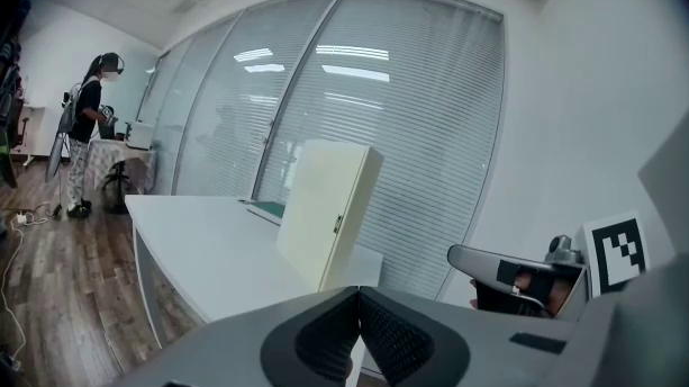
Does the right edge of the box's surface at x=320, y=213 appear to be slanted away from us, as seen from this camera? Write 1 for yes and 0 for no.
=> 0
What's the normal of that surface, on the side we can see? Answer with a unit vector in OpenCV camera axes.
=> [-0.66, -0.19, -0.72]
